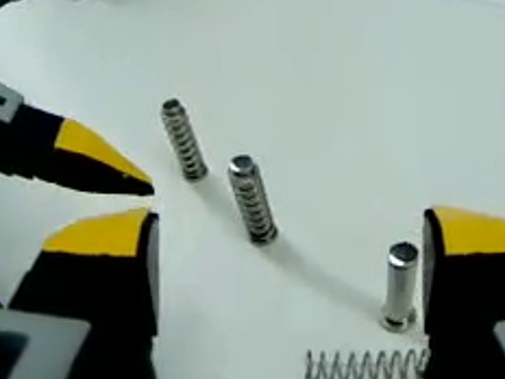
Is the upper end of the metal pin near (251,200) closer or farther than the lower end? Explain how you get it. Ends: upper (238,156); lower (265,243)
Axis, lower to upper (right, down, forward): (-0.19, -0.68, -0.71)
Result: closer
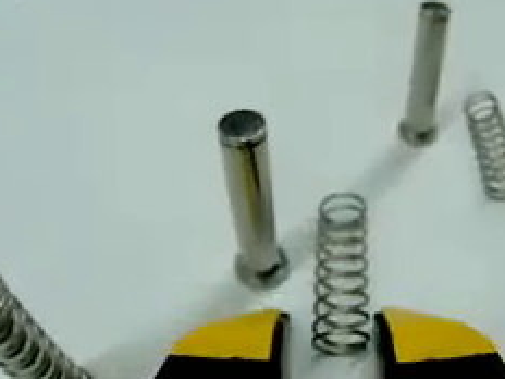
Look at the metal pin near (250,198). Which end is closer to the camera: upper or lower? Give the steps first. Ends: lower (264,287); upper (239,109)
Axis, upper to lower (right, down, forward): (0.08, 0.69, 0.72)
Result: upper
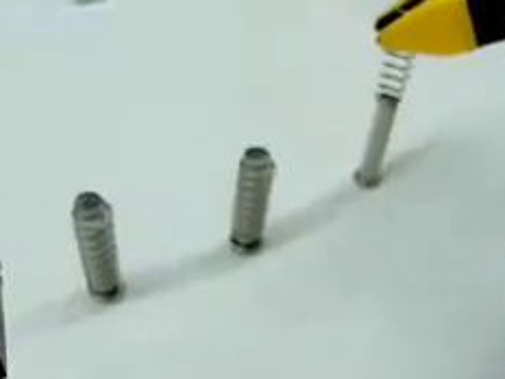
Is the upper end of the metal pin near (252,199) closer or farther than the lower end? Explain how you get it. Ends: upper (259,147); lower (244,252)
Axis, lower to upper (right, down, forward): (0.10, -0.72, -0.68)
Result: closer
